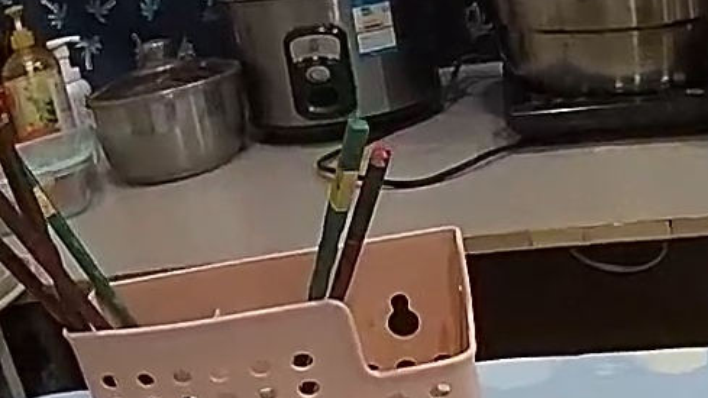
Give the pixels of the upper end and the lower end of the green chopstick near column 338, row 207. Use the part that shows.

column 361, row 115 and column 315, row 300

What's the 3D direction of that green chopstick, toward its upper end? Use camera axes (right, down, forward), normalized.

[0.20, -0.77, -0.61]

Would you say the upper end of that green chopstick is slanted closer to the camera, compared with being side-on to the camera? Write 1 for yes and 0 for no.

1

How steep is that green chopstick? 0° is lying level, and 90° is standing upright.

60°

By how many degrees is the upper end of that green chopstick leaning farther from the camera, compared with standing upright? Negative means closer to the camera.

-23

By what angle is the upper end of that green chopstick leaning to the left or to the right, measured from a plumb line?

21° right

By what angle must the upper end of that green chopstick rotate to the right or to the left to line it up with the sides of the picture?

turn it 14° left

